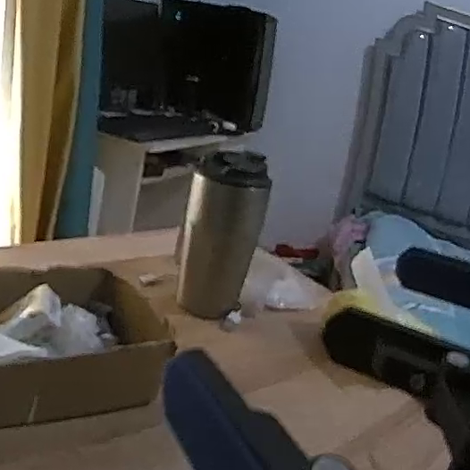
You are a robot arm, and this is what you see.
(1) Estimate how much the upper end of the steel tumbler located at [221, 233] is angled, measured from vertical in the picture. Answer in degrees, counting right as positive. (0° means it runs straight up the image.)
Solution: 11
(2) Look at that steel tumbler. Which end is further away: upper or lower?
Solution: Lower.
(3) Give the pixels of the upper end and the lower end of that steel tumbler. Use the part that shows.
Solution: [235, 148] and [202, 317]
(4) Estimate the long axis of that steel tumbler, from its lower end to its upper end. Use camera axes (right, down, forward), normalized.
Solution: x=0.19, y=-0.92, z=-0.33
